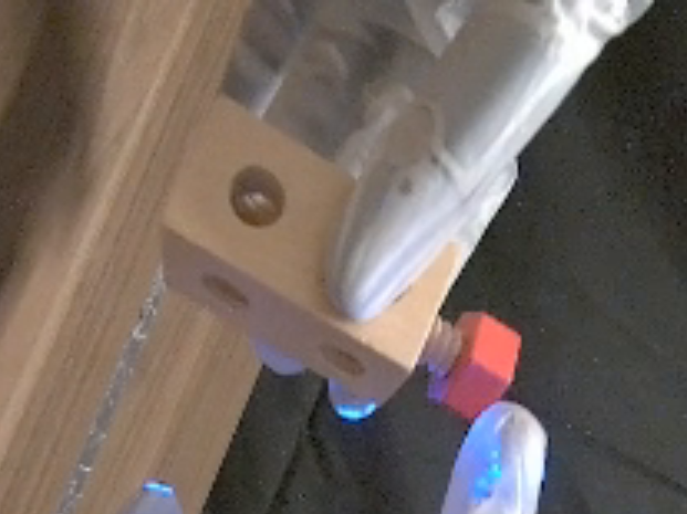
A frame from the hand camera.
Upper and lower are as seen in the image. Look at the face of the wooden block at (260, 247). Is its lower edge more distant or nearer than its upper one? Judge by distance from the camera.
nearer
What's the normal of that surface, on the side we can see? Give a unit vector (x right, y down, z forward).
x=0.06, y=-0.33, z=-0.94
